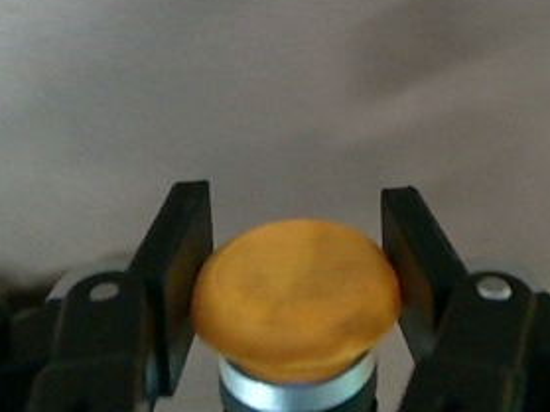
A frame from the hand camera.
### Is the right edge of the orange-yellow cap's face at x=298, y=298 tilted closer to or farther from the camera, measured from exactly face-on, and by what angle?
closer by 3 degrees

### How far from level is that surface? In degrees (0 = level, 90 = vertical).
83 degrees

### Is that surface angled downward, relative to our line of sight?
no

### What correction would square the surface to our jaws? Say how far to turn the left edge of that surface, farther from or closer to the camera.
0 degrees

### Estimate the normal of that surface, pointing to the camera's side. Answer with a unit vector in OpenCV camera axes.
(-0.05, -0.76, -0.65)

